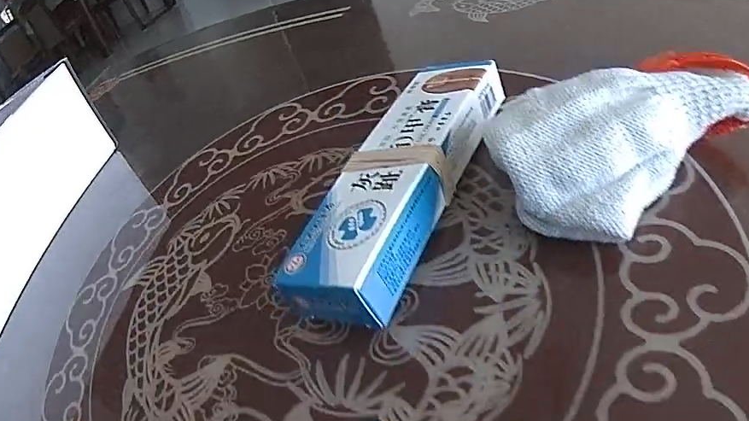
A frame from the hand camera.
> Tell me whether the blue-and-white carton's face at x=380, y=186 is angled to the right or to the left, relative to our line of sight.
left
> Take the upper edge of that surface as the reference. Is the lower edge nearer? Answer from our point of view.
yes
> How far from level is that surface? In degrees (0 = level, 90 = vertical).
1 degree
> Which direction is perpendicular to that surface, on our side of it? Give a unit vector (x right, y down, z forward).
[-0.38, -0.70, -0.61]
